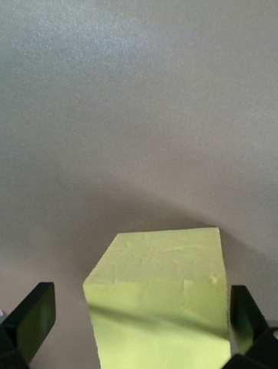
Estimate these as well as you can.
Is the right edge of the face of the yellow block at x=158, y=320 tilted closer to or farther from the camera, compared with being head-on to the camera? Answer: closer
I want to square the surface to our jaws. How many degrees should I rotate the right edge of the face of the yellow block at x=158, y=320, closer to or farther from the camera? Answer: turn it farther from the camera by 7 degrees
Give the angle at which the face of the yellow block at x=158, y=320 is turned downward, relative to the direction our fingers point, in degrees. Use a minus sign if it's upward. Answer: 8
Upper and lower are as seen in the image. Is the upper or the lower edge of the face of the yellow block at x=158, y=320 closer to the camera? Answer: upper
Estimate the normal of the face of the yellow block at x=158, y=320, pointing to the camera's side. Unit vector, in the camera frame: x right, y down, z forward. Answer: (-0.20, 0.22, -0.96)
